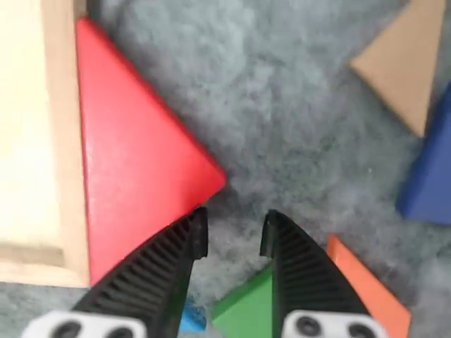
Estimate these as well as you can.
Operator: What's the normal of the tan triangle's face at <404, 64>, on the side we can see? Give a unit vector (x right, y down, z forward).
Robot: [-0.11, 0.32, -0.94]
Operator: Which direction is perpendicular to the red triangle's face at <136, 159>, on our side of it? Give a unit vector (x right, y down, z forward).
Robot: [-0.06, 0.34, -0.94]
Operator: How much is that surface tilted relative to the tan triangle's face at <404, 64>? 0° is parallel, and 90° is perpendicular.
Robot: 3 degrees
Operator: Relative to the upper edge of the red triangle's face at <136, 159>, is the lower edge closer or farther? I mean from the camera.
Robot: farther
